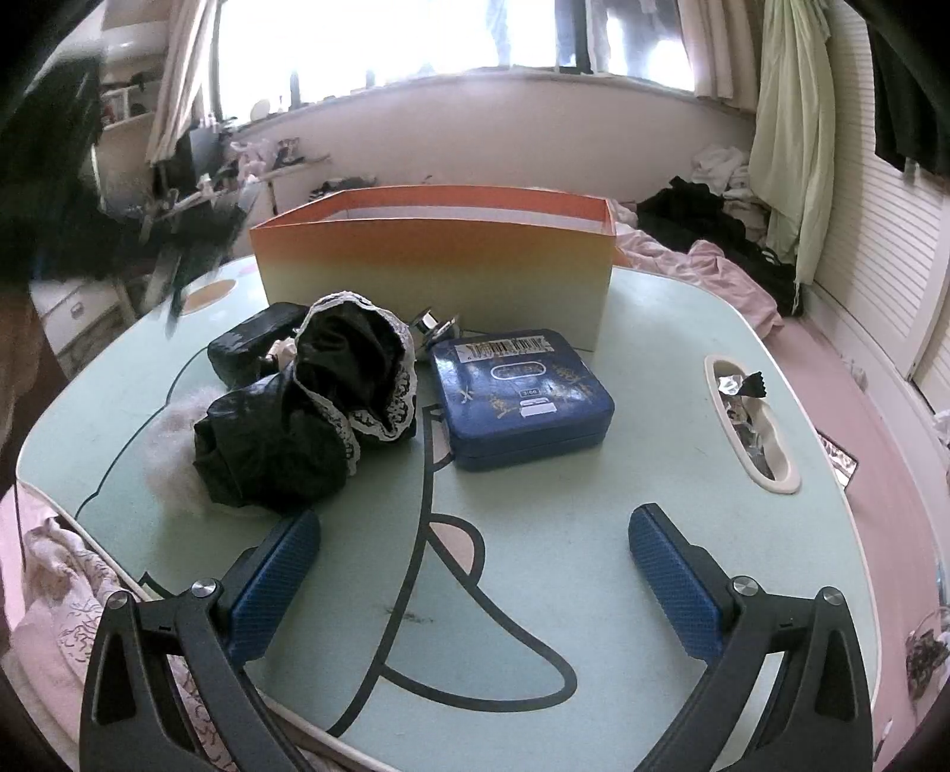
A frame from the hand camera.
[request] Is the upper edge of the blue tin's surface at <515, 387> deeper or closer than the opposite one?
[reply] Deeper.
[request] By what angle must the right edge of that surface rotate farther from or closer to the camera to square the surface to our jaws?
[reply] Turn it farther from the camera by 1°.
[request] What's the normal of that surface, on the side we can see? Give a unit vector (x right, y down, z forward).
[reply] [-0.01, -0.76, -0.65]
